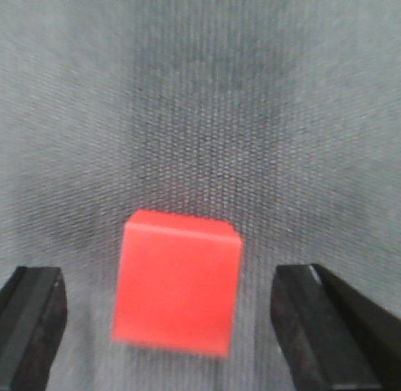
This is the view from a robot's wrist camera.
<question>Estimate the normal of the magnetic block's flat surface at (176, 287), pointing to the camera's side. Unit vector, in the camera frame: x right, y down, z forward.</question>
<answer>[0.04, 0.01, -1.00]</answer>
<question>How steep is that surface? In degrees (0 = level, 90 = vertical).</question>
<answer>4 deg</answer>
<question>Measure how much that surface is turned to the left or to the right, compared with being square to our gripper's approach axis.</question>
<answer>Left by 4 deg</answer>
